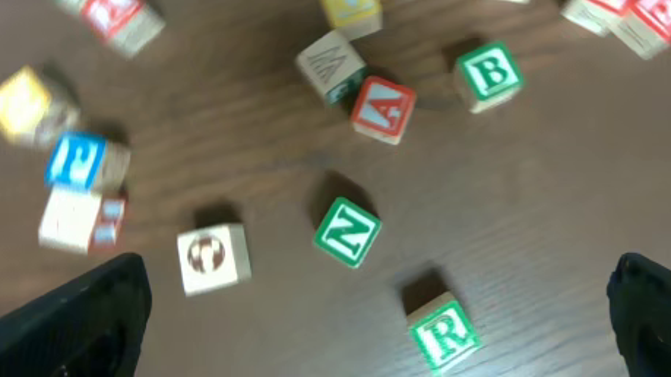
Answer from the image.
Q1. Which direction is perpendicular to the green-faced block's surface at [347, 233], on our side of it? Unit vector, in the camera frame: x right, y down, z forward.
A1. [-0.11, -0.08, -0.99]

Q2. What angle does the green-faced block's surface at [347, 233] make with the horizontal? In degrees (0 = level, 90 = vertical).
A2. 1 degree

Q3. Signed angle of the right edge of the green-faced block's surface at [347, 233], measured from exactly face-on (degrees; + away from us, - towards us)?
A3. -5

